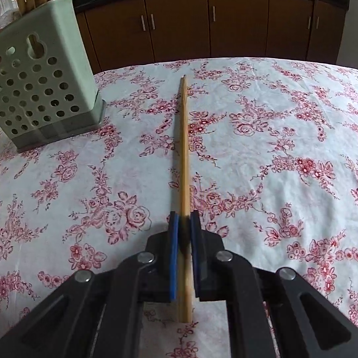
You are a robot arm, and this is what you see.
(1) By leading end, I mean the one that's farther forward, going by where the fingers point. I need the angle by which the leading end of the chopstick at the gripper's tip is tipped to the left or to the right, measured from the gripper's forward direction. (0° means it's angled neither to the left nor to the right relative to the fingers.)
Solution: 0°
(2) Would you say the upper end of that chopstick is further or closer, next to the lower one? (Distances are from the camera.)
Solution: further
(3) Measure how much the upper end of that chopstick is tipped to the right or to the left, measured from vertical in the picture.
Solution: 0°
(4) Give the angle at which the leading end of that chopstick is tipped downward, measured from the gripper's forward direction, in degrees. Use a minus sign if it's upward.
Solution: -36
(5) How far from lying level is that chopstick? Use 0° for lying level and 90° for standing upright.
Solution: 1°
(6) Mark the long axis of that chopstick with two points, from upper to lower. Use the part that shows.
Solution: <183, 75> and <185, 322>
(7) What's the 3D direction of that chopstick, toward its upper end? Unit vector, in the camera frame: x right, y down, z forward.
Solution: (0.01, -0.81, 0.59)
